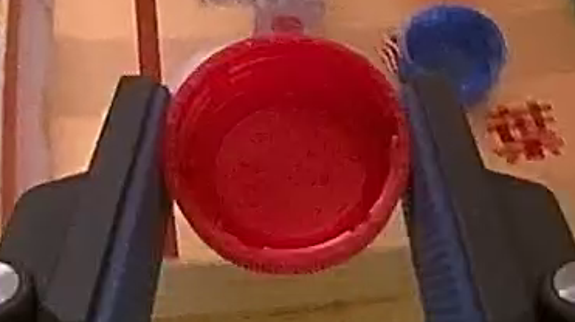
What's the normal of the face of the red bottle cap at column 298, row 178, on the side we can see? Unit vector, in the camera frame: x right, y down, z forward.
x=-0.07, y=-0.20, z=-0.98

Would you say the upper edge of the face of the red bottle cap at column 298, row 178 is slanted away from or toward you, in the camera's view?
away

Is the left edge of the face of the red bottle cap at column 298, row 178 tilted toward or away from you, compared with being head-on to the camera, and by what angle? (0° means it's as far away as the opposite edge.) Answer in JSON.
{"direction": "away", "degrees": 3}

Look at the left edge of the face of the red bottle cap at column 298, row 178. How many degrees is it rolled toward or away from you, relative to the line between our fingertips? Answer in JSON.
{"direction": "away", "degrees": 5}

